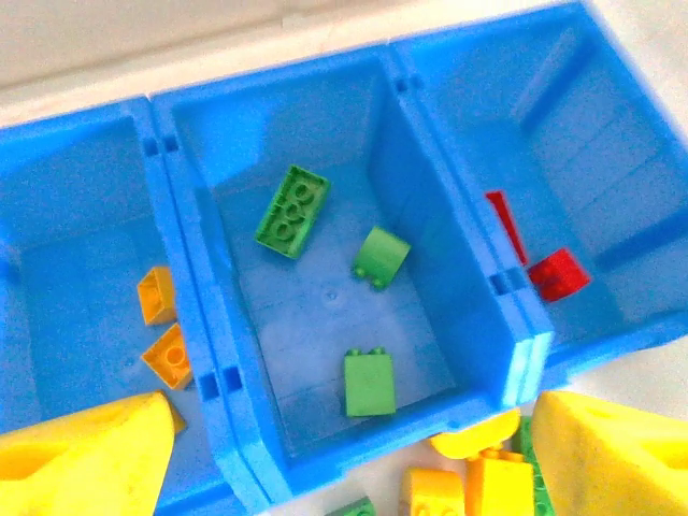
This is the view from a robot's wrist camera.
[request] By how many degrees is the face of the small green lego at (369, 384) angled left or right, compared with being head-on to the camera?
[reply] Right by 7°.
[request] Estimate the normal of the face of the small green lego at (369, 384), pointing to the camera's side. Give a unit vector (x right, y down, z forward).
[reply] (0.06, -0.31, -0.95)
